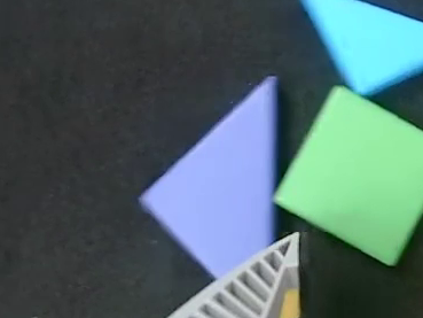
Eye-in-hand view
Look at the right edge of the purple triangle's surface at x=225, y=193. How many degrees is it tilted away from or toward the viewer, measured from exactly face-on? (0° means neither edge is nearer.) 10° toward
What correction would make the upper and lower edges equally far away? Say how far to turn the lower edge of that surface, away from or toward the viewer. Turn it 2° away from the viewer
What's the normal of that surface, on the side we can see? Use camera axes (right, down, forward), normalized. x=-0.19, y=-0.09, z=-0.98
